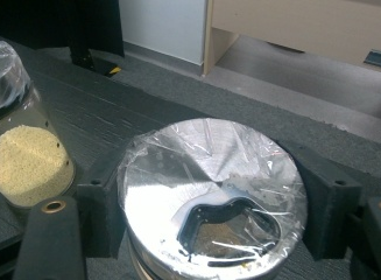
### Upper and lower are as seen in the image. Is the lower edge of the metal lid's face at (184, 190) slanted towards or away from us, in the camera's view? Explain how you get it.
Normal (right, down, forward): (0.08, -0.60, -0.80)
Result: Towards us

